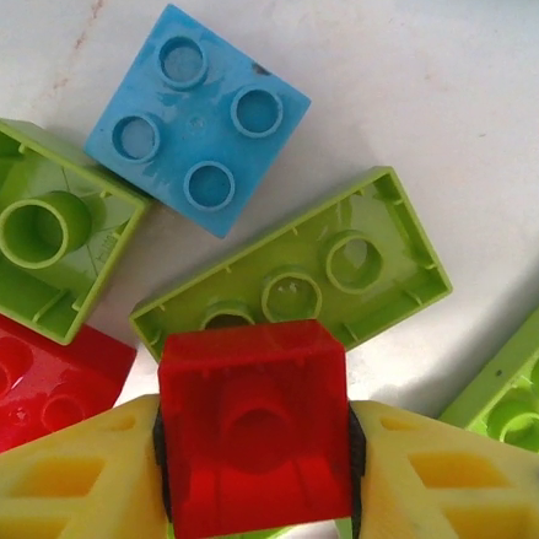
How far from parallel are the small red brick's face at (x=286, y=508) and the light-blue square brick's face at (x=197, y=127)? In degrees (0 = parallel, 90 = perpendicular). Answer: 15 deg
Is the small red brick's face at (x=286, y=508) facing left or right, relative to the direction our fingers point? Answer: right
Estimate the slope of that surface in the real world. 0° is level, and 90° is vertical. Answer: 16 deg
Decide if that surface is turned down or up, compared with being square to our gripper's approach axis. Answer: up
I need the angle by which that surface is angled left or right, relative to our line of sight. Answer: right by 10 deg
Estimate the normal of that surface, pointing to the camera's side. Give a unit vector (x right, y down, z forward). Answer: [0.14, -0.03, -0.99]
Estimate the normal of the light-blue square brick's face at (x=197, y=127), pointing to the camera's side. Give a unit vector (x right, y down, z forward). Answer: [0.10, 0.24, -0.97]
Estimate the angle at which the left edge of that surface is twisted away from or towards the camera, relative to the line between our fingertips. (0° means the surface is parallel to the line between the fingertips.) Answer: towards the camera by 4 deg
